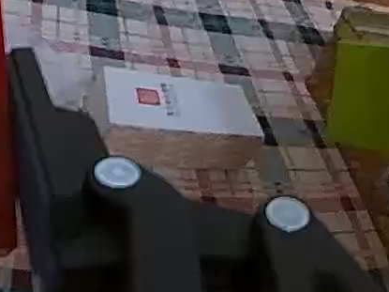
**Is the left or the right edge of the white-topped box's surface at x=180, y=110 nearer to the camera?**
the left edge

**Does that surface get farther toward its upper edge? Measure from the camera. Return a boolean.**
true

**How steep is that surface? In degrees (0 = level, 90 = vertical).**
1 degree

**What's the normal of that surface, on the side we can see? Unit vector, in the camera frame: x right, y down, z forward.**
[0.36, -0.69, -0.62]

